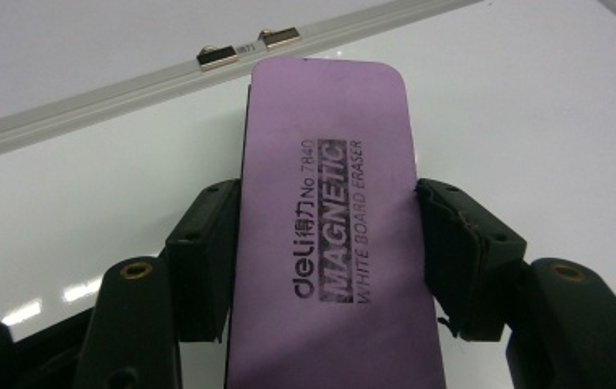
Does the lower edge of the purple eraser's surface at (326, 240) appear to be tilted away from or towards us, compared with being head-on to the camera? Towards
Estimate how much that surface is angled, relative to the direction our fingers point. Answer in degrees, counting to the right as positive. 5
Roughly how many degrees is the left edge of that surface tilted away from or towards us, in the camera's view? Towards by 9 degrees
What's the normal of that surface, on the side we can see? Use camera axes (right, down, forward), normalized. (0.10, -0.38, -0.92)
